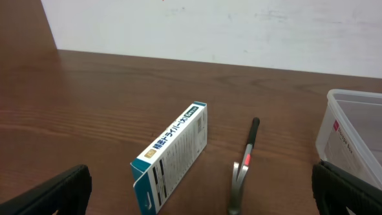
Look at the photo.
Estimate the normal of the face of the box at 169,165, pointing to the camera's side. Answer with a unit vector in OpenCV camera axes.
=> x=0.87, y=0.24, z=-0.44
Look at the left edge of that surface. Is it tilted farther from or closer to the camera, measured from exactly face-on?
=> closer
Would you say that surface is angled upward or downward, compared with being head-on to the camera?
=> down
